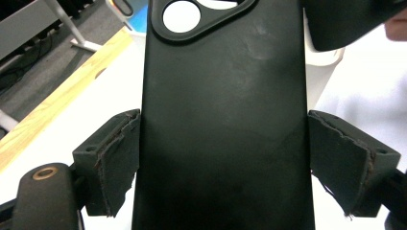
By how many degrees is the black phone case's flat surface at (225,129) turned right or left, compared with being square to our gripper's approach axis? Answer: 4° left
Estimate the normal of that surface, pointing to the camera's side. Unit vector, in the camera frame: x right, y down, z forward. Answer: [-0.06, -0.14, -0.99]
